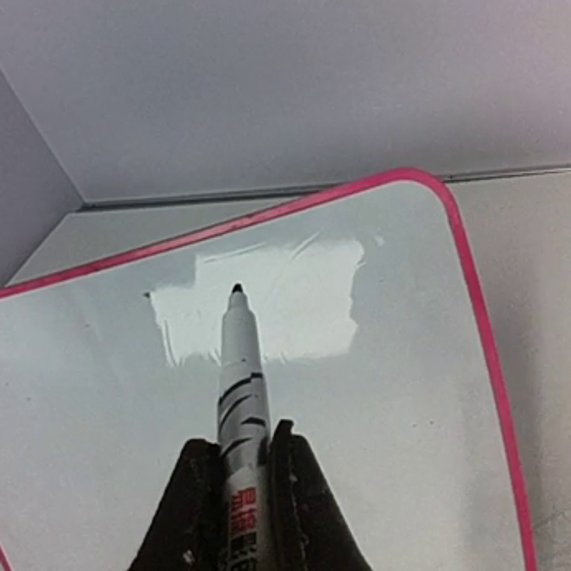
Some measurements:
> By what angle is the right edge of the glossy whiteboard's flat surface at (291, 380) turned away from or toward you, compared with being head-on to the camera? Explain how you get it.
Normal (right, down, forward): (-0.21, 0.17, -0.96)
Result: toward by 12°
